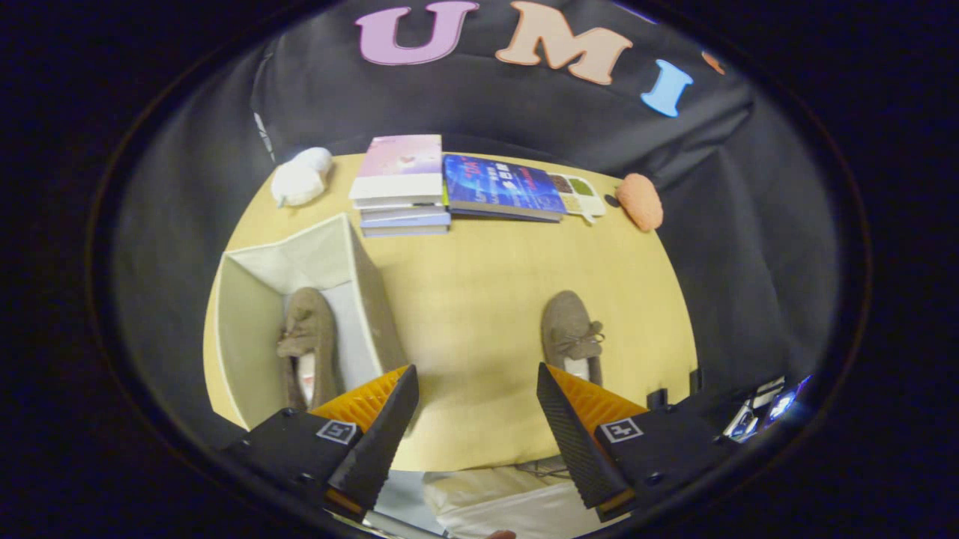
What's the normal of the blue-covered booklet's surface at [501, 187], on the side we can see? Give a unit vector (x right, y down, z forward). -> (0.29, -0.47, -0.83)
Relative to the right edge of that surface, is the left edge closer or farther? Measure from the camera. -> Closer.
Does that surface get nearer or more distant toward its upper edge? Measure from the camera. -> More distant.
